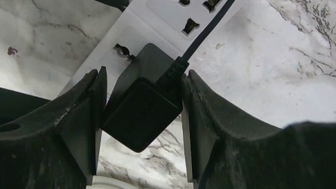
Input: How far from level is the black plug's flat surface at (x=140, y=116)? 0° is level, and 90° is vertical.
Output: 10 degrees.
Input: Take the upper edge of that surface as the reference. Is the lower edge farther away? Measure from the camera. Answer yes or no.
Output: Yes.
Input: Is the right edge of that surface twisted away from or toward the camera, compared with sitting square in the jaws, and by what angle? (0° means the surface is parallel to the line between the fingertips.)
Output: 0 degrees.
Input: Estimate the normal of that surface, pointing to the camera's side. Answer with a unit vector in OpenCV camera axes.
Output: (0.03, 0.47, -0.88)
